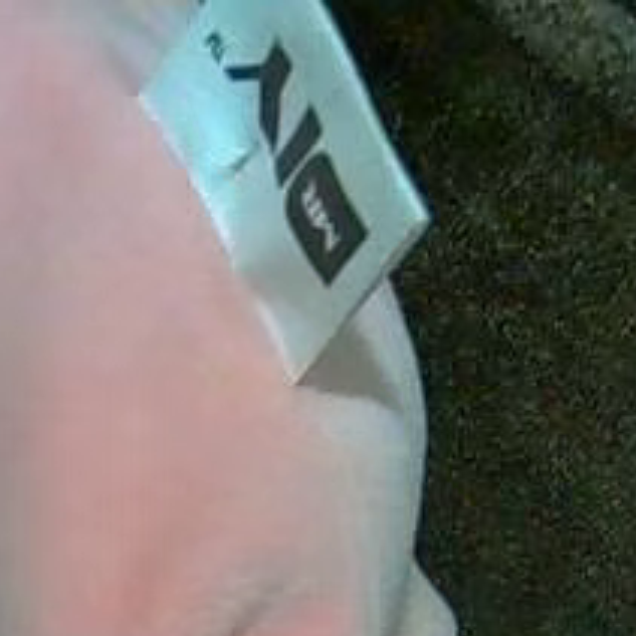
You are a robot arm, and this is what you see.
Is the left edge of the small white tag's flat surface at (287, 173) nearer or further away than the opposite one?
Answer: Further away.
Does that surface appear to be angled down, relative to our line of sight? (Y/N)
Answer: N
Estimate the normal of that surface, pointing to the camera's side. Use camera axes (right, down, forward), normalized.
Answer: [-0.50, -0.08, -0.86]
